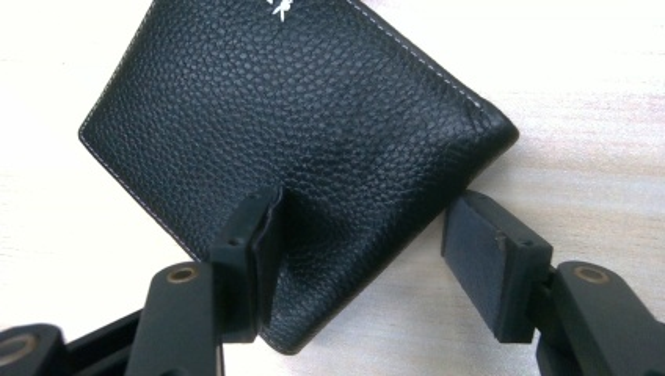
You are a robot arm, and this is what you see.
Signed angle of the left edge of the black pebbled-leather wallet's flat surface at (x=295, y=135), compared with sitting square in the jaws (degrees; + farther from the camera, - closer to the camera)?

16

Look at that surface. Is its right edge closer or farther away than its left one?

Closer.

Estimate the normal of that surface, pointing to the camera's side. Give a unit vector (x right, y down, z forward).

[-0.27, 0.11, -0.96]

